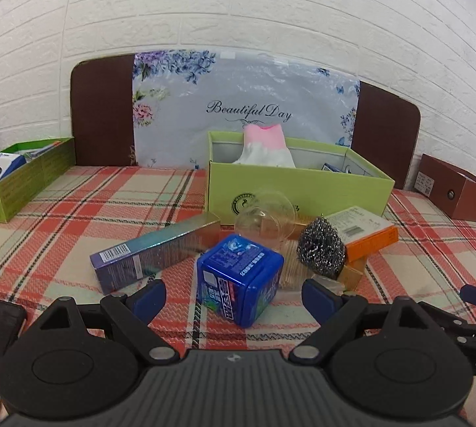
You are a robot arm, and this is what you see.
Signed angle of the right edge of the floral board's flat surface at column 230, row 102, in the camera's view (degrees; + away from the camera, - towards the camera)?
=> 2
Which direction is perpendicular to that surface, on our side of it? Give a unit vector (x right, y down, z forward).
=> [0.06, 0.48, -0.87]
